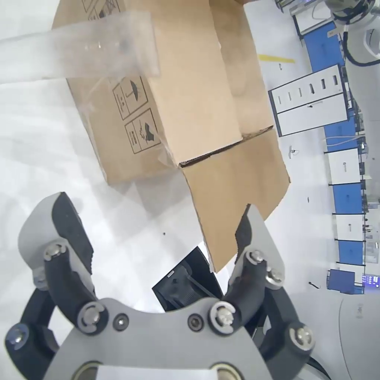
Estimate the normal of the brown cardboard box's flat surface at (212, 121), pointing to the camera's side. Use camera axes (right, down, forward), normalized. [0.75, -0.04, -0.66]
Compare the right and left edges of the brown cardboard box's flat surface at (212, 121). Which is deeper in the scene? right
